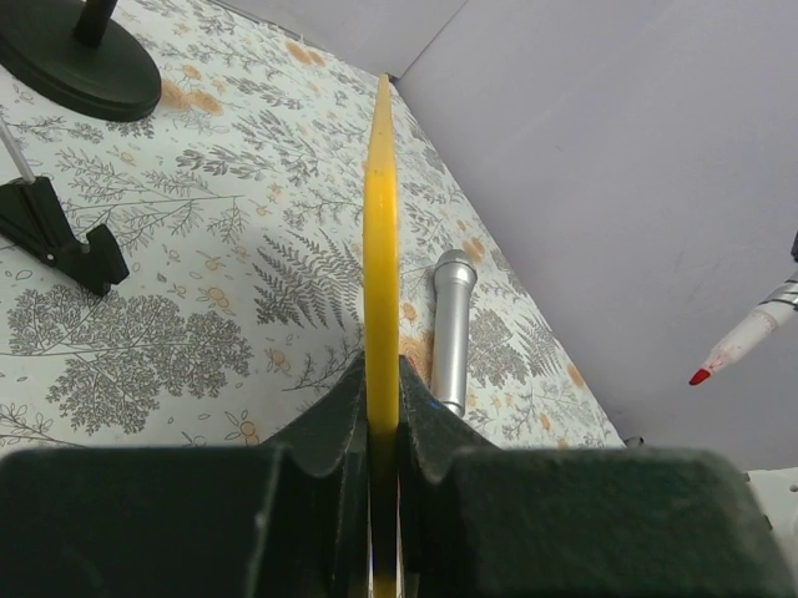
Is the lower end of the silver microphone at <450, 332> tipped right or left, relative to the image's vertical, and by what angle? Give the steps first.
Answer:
Ends: lower <447, 415>; upper <454, 249>
Result: 2 deg left.
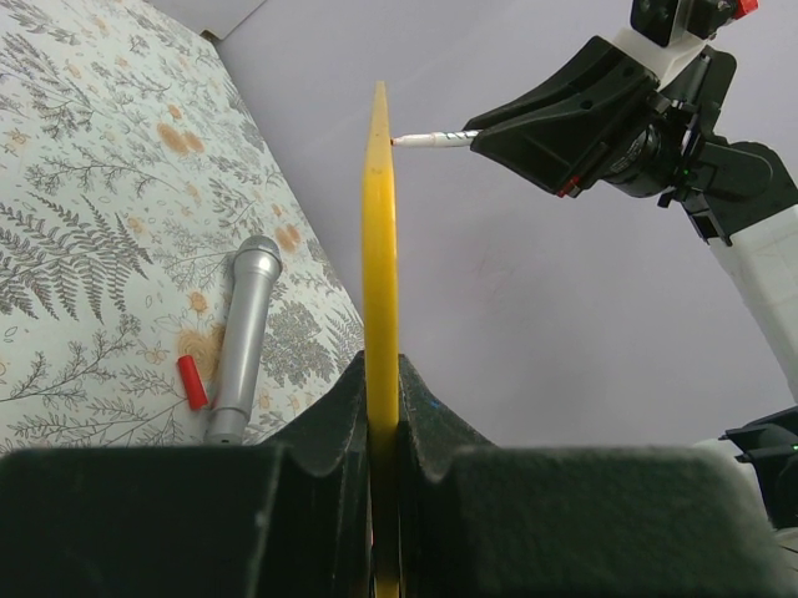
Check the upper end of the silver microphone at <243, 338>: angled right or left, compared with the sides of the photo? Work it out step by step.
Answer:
Ends: upper <260, 235>; lower <226, 445>
Result: Right.
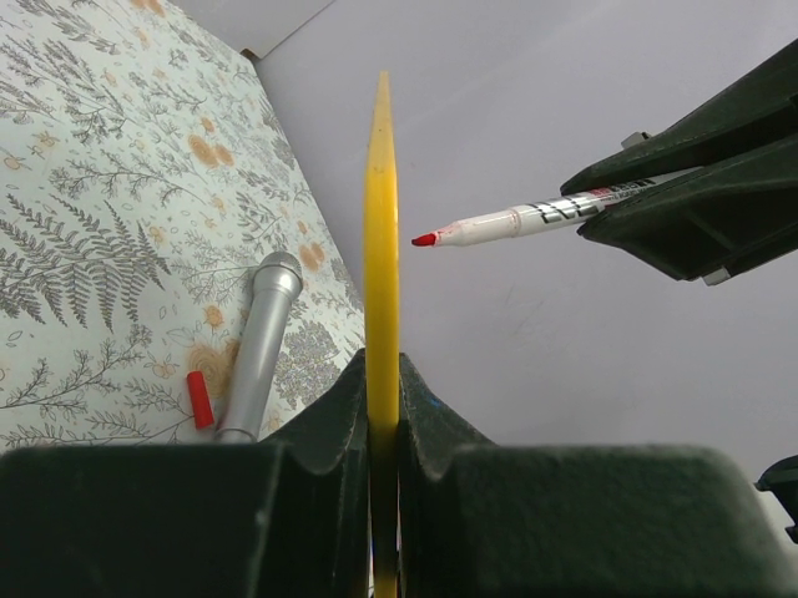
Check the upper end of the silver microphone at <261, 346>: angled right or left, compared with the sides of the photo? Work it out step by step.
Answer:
Ends: upper <287, 253>; lower <234, 445>
Result: Right.
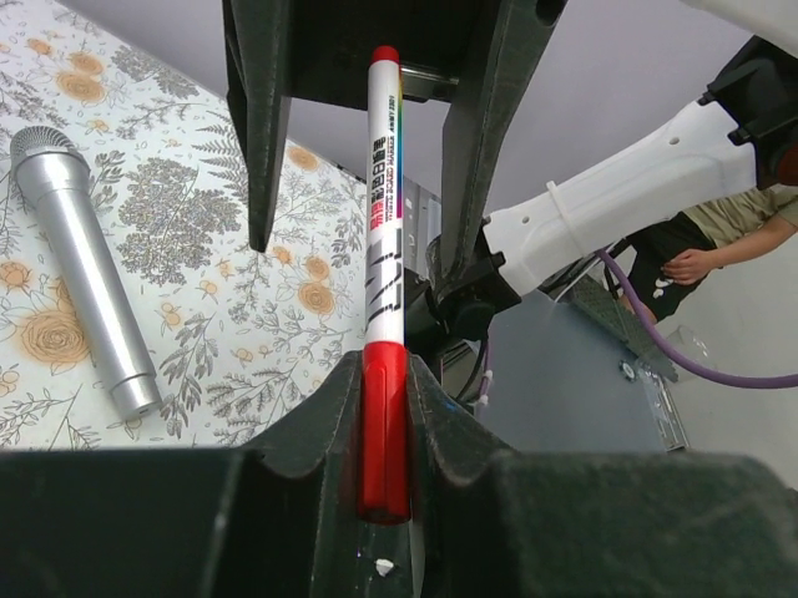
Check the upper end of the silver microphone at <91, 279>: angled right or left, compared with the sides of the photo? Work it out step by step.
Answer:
Ends: upper <31, 126>; lower <144, 414>
Result: Left.
